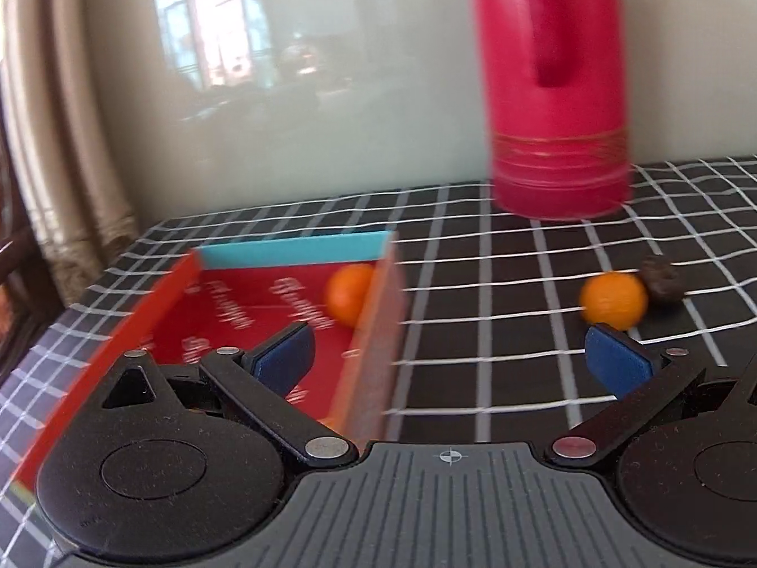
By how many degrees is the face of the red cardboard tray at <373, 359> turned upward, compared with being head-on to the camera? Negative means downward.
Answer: 0
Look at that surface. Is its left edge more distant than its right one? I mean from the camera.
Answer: no
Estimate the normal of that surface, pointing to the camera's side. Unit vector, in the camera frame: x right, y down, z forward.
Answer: (0.97, -0.03, -0.24)
